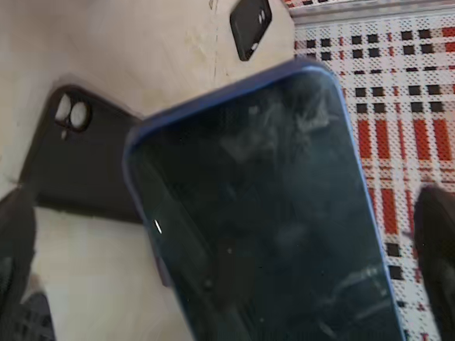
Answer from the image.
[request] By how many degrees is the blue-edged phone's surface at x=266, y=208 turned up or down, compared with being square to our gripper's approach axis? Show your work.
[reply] Normal (right, down, forward): [0.13, 0.54, -0.83]
Fingers: [-0.02, -0.77, 0.64]
Result: 17° up
